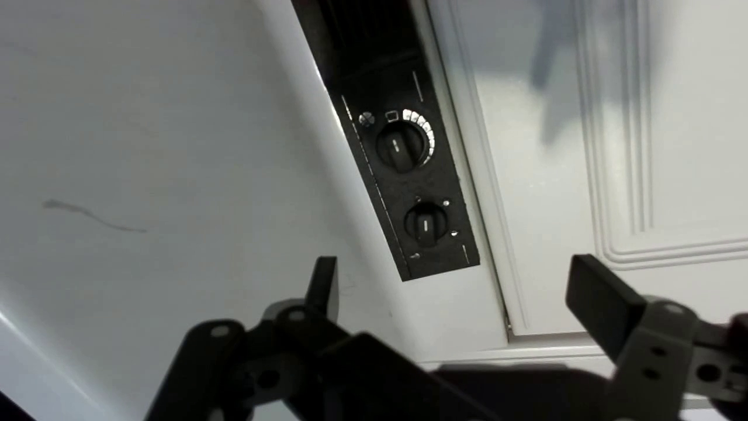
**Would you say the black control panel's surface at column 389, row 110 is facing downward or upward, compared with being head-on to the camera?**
Down.

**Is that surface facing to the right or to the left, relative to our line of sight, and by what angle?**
0°.

